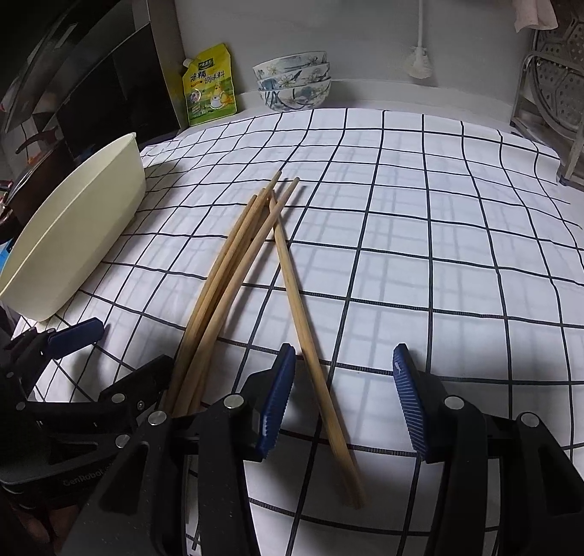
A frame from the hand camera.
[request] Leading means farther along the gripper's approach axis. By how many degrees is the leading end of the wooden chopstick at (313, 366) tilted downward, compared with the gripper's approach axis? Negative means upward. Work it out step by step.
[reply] Ends: upper (276, 219); lower (361, 507)
Axis, lower to upper (right, down, forward): x=-0.19, y=-0.74, z=0.64
Fingers: x=0.19, y=-0.21, z=0.96
Result: -40
